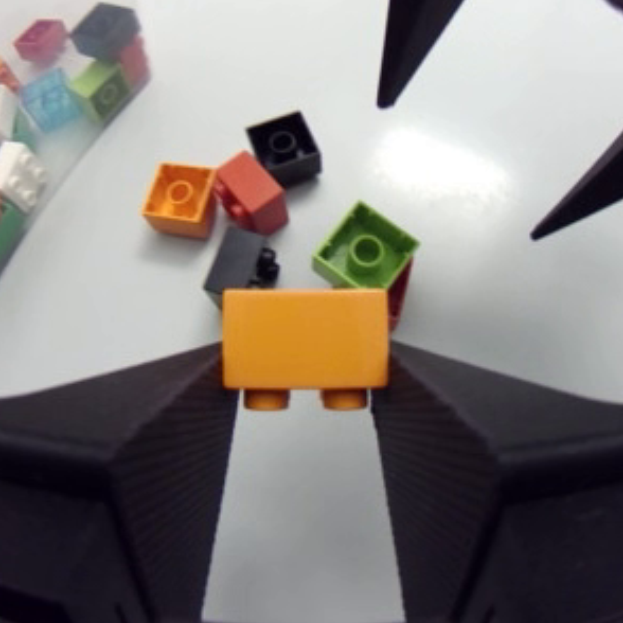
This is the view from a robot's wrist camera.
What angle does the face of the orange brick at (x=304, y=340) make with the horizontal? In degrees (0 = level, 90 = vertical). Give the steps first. Normal (right, down, forward): (0.02, 0.00, -1.00)
Up: (-0.05, -0.28, -0.96)
Result: 17°
